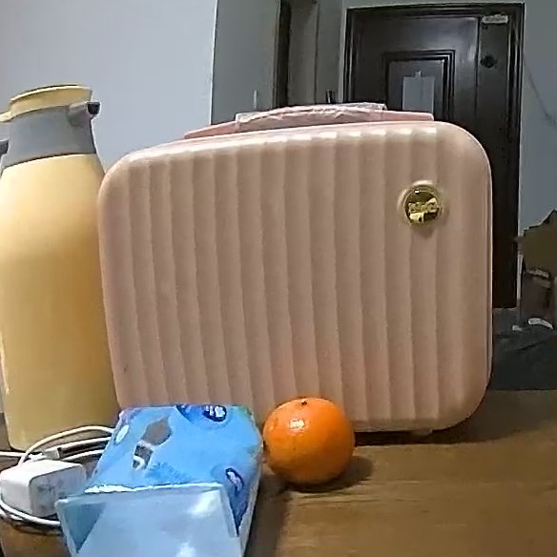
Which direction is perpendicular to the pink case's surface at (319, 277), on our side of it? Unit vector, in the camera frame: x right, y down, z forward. x=-0.24, y=0.14, z=-0.96
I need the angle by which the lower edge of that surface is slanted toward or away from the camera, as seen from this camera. Away by 8°
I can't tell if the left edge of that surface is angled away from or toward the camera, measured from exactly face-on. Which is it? Away
